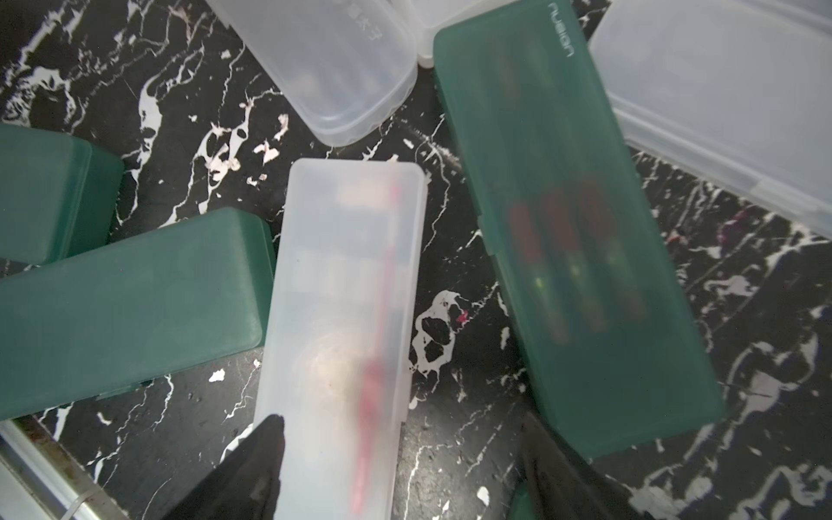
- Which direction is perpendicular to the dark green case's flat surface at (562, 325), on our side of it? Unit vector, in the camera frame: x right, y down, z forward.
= (-0.08, -0.13, -0.99)
